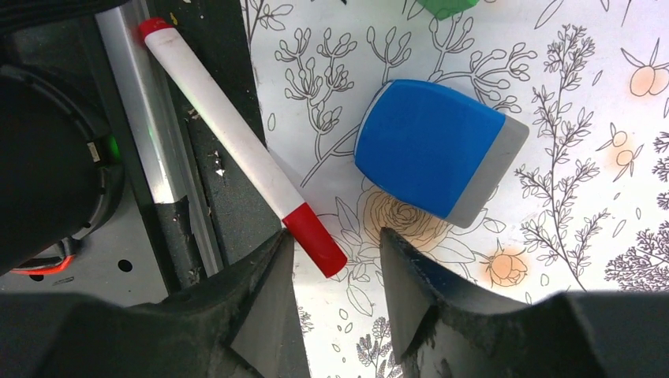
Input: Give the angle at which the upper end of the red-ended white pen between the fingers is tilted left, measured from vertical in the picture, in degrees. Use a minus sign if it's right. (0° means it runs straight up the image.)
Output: 38
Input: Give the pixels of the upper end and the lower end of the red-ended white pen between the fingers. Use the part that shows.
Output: <147, 20> and <340, 270>
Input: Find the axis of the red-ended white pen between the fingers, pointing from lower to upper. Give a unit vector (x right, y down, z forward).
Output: [-0.60, -0.80, -0.11]
